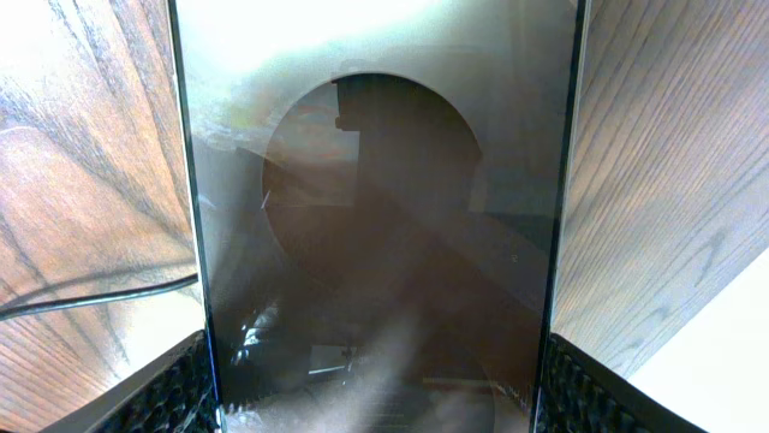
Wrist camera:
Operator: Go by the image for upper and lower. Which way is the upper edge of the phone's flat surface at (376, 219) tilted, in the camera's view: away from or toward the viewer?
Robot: toward
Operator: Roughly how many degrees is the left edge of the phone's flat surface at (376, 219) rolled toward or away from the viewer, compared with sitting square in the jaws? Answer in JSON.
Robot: {"direction": "toward", "degrees": 2}
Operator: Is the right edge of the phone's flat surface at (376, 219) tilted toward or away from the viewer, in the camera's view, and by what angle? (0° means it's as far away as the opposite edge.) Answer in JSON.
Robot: {"direction": "none", "degrees": 0}
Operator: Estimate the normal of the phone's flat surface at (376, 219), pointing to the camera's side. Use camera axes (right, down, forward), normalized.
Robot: x=0.02, y=0.28, z=-0.96
